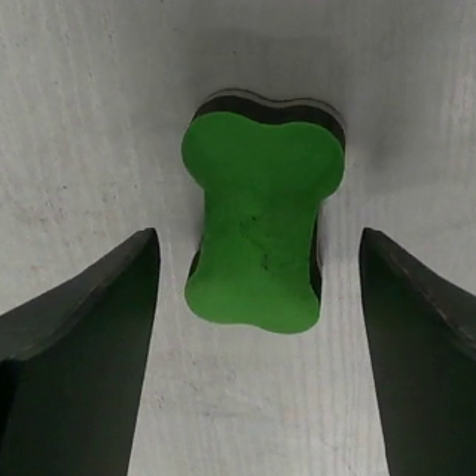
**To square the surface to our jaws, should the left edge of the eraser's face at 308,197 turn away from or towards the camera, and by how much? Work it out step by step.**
Normal (right, down, forward): (-0.17, 0.58, -0.79)
Line between the fingertips: (1.00, 0.00, -0.05)
Result: Turn it towards the camera by 8°.

